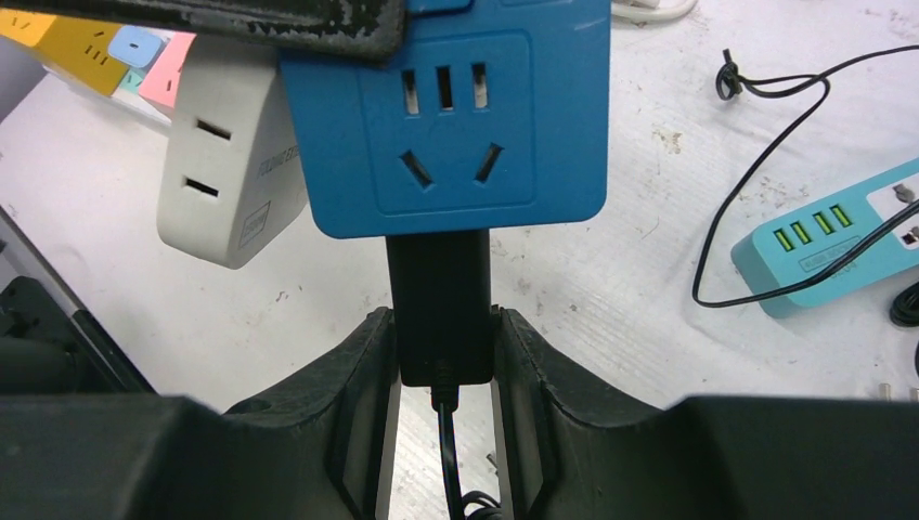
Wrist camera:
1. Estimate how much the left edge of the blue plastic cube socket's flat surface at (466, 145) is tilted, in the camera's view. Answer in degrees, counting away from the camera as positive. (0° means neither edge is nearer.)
3
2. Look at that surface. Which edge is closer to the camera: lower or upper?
Upper.
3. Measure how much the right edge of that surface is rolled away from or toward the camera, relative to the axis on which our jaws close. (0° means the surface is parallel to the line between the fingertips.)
4 degrees toward.
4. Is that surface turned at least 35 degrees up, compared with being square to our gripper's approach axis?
No.
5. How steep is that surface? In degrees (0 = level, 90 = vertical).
42 degrees.
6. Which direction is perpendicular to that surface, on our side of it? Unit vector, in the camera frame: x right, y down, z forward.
(-0.06, 0.43, -0.90)
